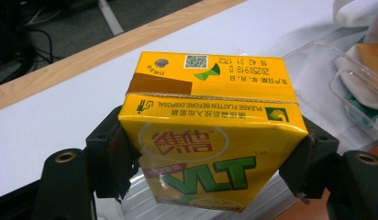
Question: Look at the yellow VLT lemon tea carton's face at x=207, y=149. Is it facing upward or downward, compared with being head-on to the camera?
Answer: down

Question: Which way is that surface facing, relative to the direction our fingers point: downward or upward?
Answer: down

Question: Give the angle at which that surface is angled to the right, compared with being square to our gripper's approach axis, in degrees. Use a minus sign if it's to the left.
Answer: -6

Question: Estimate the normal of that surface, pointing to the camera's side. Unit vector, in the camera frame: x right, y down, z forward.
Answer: (-0.07, 0.72, -0.69)

